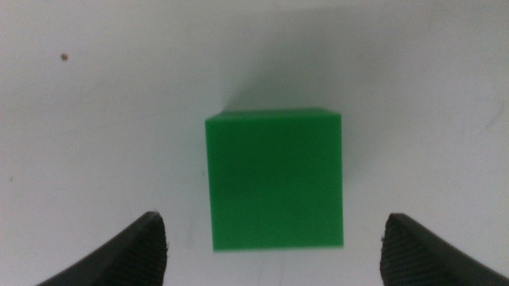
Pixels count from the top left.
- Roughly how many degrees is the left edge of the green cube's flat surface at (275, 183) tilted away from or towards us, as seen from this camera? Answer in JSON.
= {"direction": "none", "degrees": 0}
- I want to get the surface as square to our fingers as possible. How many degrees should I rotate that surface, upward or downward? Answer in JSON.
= {"turn": "down", "degrees": 12}
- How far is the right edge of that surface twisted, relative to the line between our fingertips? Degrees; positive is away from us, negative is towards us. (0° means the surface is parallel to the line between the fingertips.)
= -3
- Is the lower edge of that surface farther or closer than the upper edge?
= farther
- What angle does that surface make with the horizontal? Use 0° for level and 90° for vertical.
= 3 deg
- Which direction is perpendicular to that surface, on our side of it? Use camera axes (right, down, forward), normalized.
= (-0.06, 0.14, -0.99)
